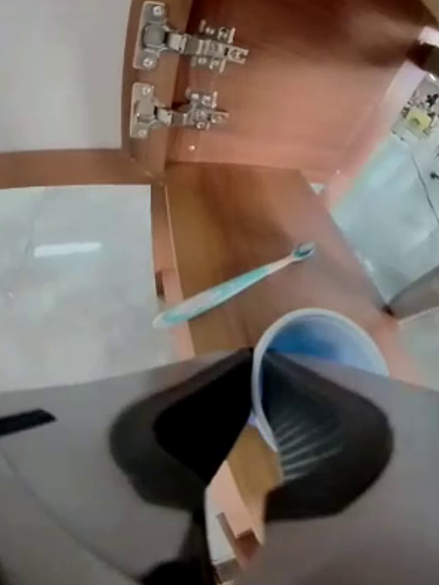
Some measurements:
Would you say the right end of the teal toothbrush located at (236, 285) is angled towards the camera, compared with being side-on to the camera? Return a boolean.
false
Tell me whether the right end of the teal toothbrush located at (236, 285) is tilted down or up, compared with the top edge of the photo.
up
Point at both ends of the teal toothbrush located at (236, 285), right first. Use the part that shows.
(314, 245) and (152, 325)
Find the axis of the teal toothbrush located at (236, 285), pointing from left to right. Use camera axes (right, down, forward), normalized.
x=0.84, y=-0.40, z=0.37
